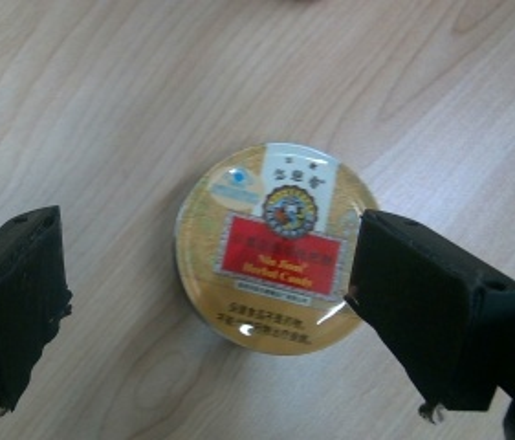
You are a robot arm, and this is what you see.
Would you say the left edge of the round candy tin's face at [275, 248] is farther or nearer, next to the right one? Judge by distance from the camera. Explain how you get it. Normal (right, down, forward): [0.20, -0.13, -0.97]
Result: Nearer.
